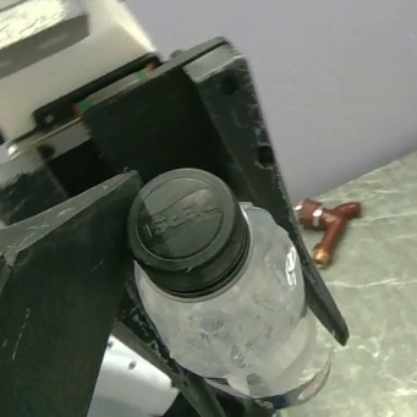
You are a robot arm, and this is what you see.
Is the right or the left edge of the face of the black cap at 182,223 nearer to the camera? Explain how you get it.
Normal (right, down, forward): (-0.22, -0.28, -0.93)
Result: the right edge

